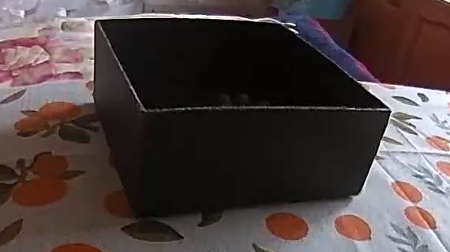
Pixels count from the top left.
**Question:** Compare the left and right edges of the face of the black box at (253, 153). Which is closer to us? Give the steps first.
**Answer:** Normal (right, down, forward): [0.34, 0.51, -0.79]
Result: the left edge

